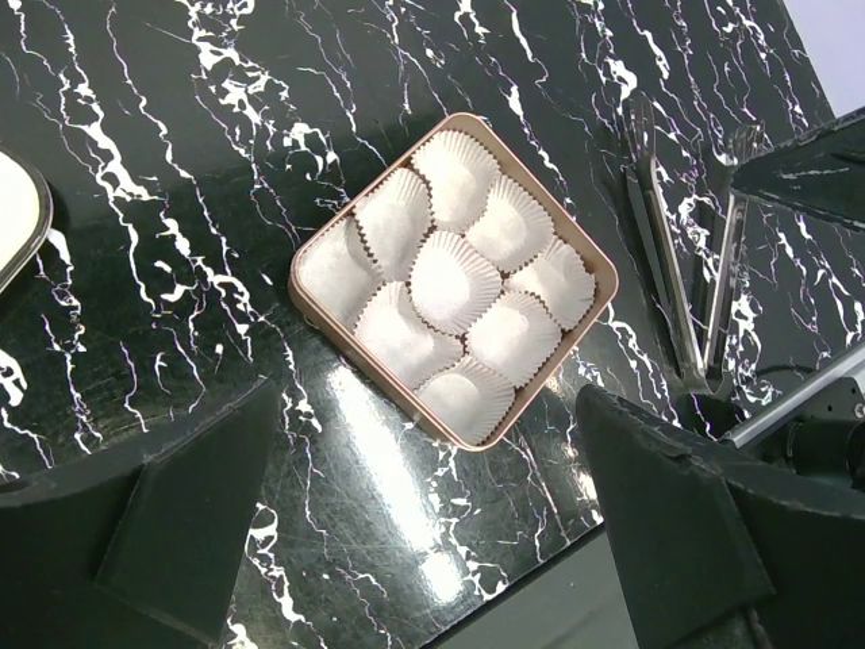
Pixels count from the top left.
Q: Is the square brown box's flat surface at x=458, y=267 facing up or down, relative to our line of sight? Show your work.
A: Normal (right, down, forward): (0.29, -0.11, -0.95)
Result: up
